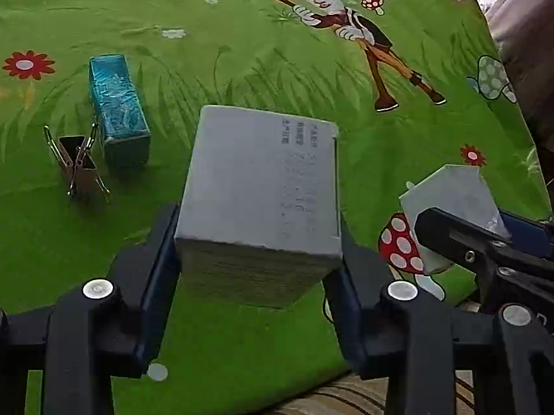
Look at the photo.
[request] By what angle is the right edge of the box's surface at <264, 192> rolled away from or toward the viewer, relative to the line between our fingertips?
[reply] Away from the viewer by 4 degrees
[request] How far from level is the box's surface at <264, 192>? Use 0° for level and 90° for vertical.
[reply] 12 degrees
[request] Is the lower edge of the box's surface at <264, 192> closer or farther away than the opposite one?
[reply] Closer
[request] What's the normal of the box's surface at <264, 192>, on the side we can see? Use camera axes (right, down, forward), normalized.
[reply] x=0.15, y=-0.43, z=-0.89
